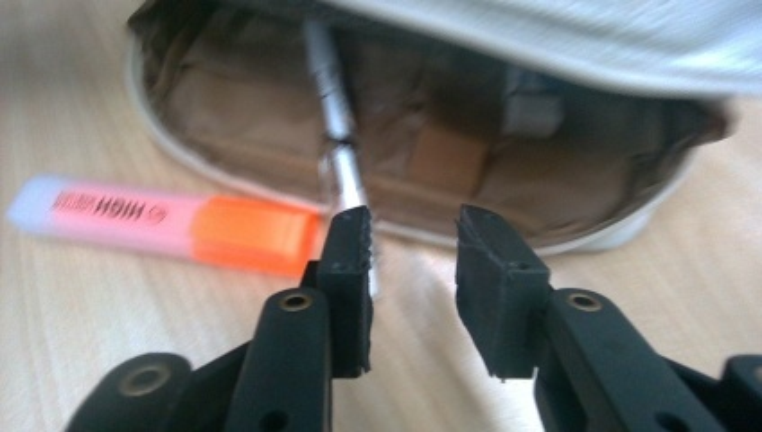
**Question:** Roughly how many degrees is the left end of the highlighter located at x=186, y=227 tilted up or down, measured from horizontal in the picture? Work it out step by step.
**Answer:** Ends: left x=10, y=202; right x=315, y=247
Result: up by 8 degrees

